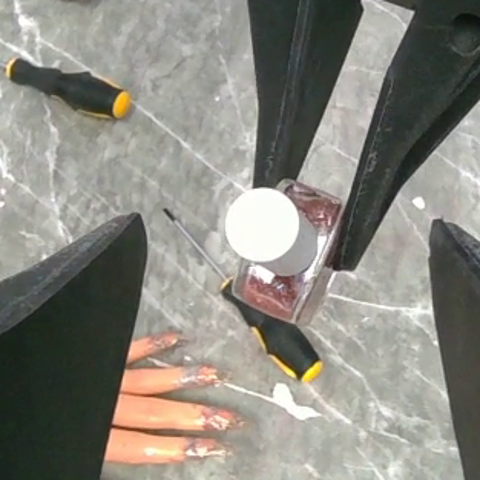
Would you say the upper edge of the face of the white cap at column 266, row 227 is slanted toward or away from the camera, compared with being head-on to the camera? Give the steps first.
Normal (right, down, forward): (-0.23, -0.12, -0.97)
Result: Away
